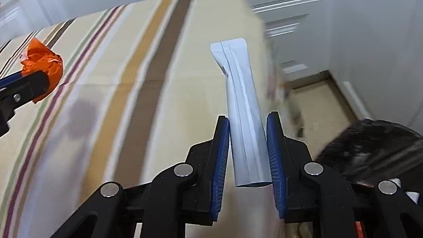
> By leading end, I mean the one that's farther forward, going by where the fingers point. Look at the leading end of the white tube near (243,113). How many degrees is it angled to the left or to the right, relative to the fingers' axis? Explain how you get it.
Ends: upper (232,39); lower (255,186)
Axis, lower to upper (right, down, forward): [-0.06, -0.88, 0.47]
Fingers: [0.13, -0.47, 0.87]
Result: 10° to the left
